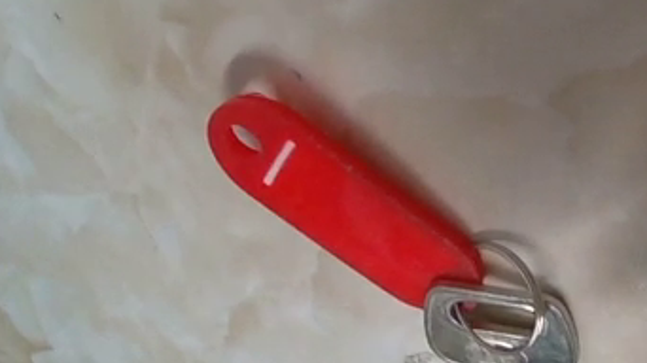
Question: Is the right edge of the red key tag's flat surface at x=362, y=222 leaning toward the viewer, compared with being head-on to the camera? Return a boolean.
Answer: true

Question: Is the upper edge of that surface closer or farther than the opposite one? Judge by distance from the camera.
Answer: closer

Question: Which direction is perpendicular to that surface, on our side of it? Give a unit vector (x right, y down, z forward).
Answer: (-0.48, 0.58, -0.66)

